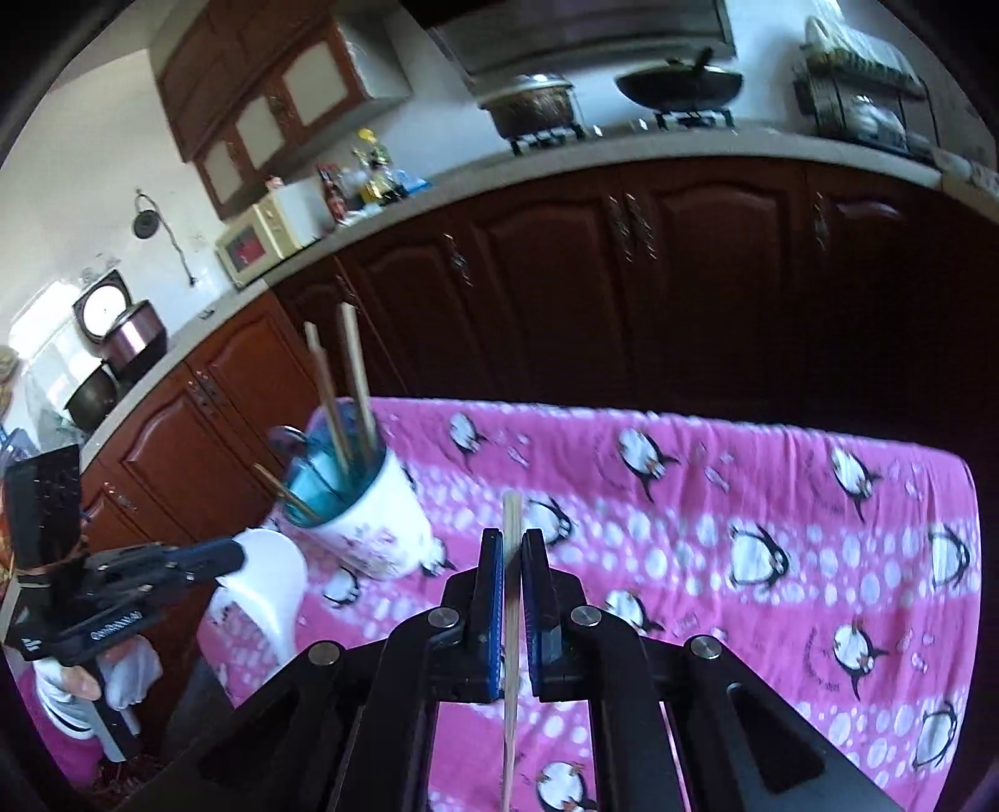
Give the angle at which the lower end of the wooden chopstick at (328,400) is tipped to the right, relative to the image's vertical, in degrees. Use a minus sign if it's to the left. 14
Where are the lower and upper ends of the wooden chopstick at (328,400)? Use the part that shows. (350,479) and (311,320)
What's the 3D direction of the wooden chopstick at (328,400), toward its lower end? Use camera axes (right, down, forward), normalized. x=0.15, y=0.96, z=0.23
